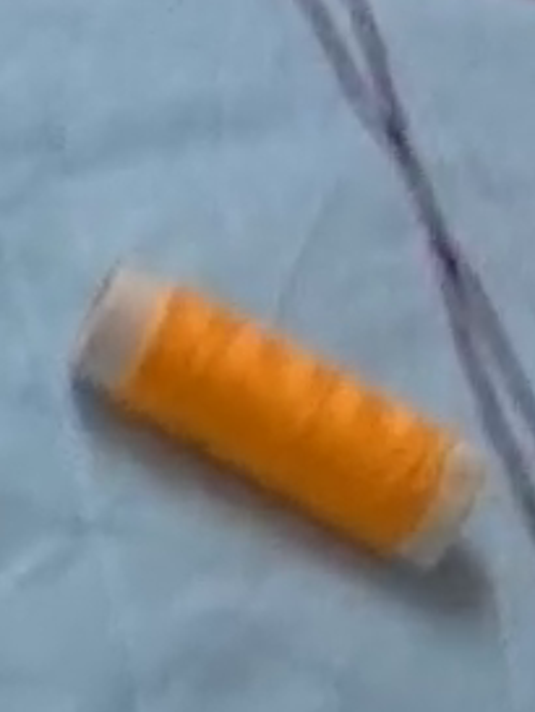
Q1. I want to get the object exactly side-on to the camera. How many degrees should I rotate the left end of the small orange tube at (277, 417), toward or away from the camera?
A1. Turn it away from the camera by 10°.

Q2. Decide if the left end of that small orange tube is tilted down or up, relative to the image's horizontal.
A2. Up.

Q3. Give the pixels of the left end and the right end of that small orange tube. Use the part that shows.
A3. (89, 311) and (461, 526)

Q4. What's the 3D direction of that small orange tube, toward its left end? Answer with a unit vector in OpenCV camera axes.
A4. x=-0.86, y=-0.48, z=-0.15

